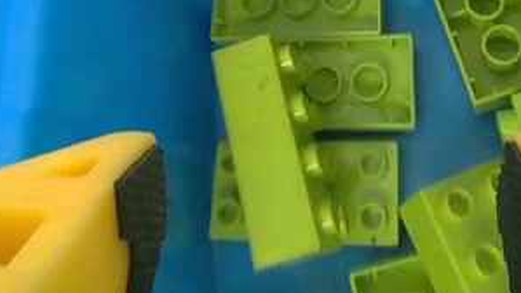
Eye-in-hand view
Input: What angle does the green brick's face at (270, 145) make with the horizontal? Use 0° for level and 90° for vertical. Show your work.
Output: Normal (right, down, forward): x=-0.37, y=-0.12, z=-0.92
Up: x=-0.30, y=-0.14, z=-0.94
Result: 4 degrees
